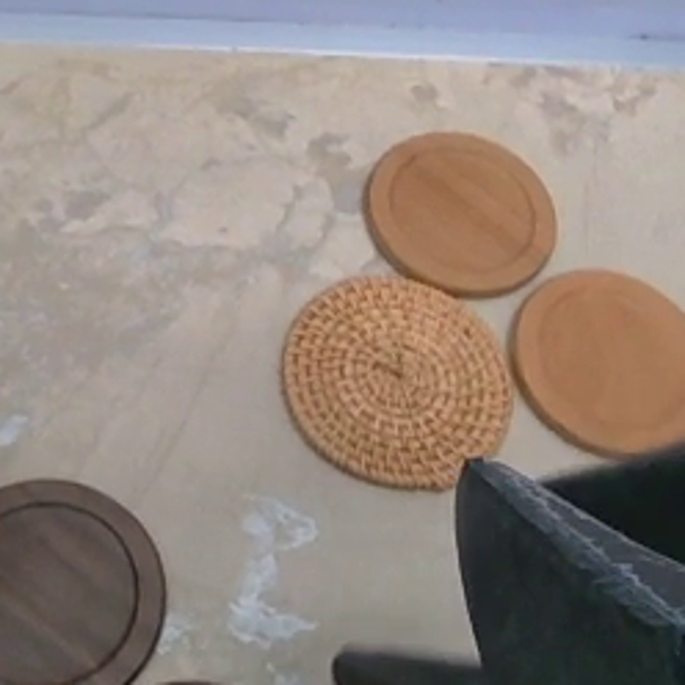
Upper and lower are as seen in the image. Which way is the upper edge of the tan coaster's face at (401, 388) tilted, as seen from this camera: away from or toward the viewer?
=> Away.
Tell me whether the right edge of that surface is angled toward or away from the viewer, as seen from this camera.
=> Away.
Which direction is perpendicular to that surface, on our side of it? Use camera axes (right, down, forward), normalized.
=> (0.21, -0.46, -0.87)
